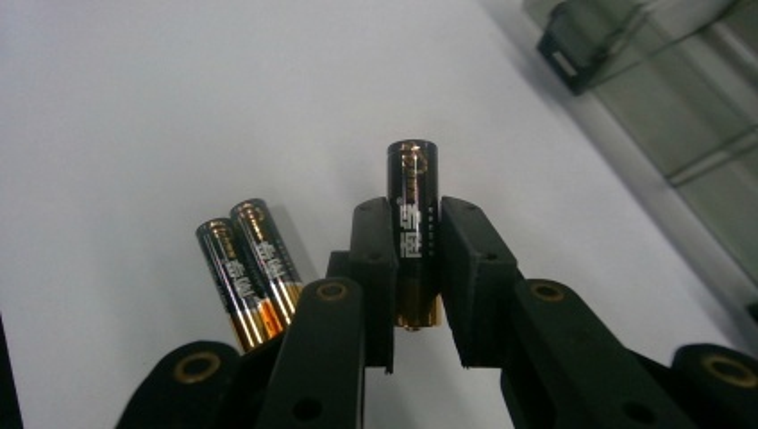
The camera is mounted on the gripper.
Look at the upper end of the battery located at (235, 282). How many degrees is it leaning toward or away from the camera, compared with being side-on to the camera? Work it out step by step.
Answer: Ends: upper (208, 221); lower (263, 342)
Axis, lower to upper (right, down, forward): [-0.49, -0.84, 0.24]
Result: away by 15 degrees
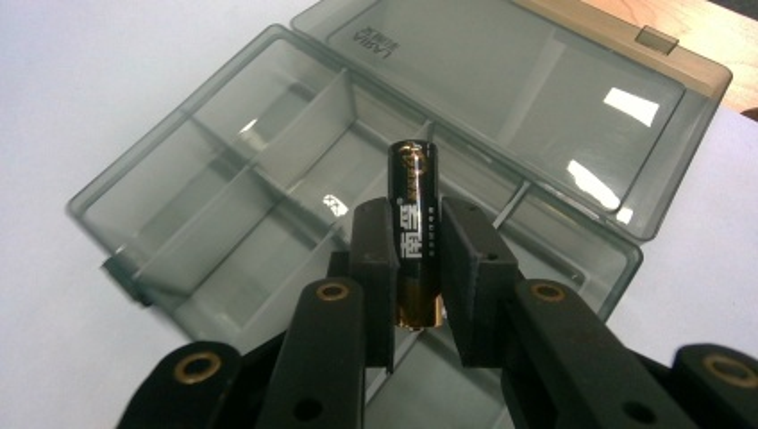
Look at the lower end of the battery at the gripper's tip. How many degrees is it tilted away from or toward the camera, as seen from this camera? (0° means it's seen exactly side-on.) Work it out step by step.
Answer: Ends: lower (419, 329); upper (416, 139)
Axis, upper to lower (right, down, forward): [0.00, 0.99, -0.12]
Result: toward by 4 degrees
